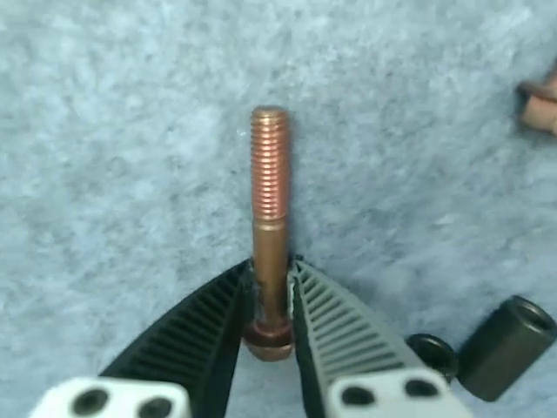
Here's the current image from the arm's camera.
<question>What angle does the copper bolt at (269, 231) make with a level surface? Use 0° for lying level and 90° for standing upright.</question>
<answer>5 degrees</answer>
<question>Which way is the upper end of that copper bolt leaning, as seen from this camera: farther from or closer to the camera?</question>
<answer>closer</answer>
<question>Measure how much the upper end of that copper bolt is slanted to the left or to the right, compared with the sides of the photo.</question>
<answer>left by 1 degree</answer>
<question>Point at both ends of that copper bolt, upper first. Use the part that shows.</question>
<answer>(266, 107) and (272, 360)</answer>
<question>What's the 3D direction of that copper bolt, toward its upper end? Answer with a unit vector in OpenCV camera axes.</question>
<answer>x=-0.01, y=-0.90, z=-0.43</answer>
